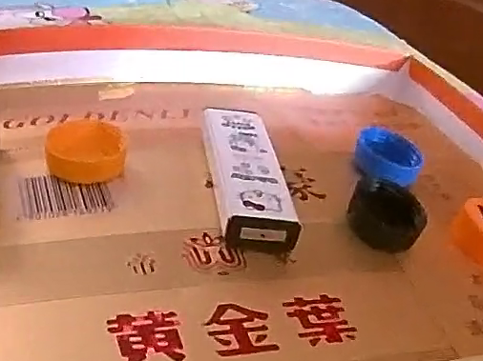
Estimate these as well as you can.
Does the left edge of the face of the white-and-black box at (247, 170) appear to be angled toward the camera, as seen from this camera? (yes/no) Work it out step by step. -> Normal (right, down, forward): (0.20, -0.82, -0.53)
Result: Yes
